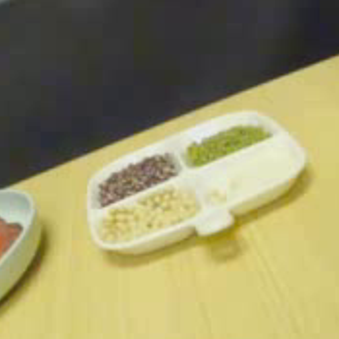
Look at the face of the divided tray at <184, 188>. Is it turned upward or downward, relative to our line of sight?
Up.
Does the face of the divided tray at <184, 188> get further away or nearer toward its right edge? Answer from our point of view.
Nearer.
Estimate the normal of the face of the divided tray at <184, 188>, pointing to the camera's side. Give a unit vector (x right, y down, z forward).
[-0.35, -0.84, -0.41]
